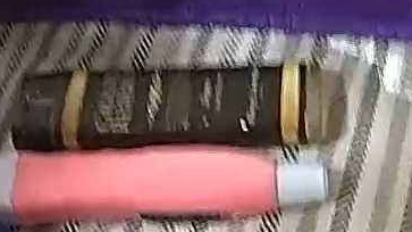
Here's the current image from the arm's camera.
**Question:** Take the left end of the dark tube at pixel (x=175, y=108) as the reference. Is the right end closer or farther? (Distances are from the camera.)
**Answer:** Closer

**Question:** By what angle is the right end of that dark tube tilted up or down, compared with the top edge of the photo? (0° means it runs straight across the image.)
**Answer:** 2° up

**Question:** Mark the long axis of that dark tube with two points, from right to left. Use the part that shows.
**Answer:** (x=343, y=102) and (x=8, y=116)

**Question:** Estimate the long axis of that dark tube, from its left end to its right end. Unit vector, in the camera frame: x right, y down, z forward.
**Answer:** [0.98, -0.04, -0.20]

